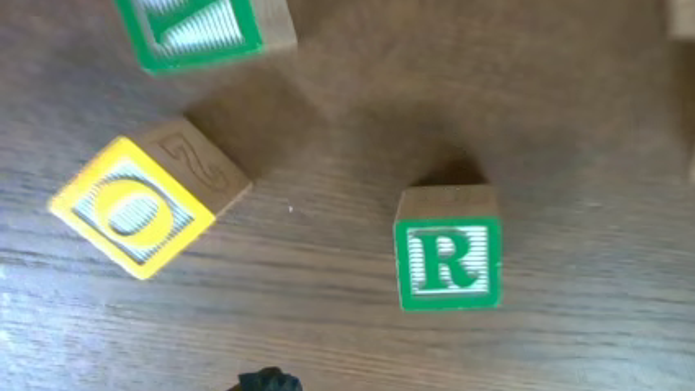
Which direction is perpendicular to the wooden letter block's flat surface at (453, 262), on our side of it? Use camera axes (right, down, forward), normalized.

(-0.20, 0.32, -0.93)

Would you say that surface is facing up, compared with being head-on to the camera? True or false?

False

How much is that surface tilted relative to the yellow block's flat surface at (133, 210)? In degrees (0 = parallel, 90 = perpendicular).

1 deg

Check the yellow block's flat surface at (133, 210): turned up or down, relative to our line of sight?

Down

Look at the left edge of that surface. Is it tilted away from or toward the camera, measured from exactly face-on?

Away

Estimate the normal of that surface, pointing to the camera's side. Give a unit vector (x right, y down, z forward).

(-0.19, 0.32, -0.93)

